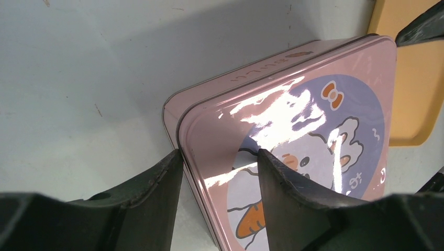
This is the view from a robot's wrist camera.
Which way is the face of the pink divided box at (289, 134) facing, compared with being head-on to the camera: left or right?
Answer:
Right
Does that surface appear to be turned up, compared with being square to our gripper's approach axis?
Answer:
Yes
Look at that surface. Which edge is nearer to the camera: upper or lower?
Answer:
The upper edge
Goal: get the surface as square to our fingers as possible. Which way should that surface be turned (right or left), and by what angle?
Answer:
Turn it left by 27 degrees
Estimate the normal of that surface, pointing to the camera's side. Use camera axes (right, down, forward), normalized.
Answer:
[0.40, 0.31, -0.86]
